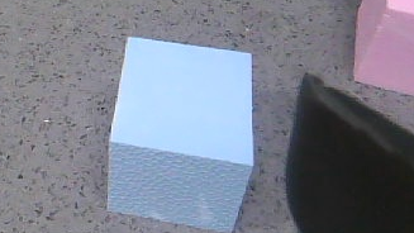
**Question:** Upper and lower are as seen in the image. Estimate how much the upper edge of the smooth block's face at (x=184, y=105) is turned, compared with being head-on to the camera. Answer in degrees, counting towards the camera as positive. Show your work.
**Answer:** Normal (right, down, forward): [0.13, -0.59, -0.80]
Result: -37

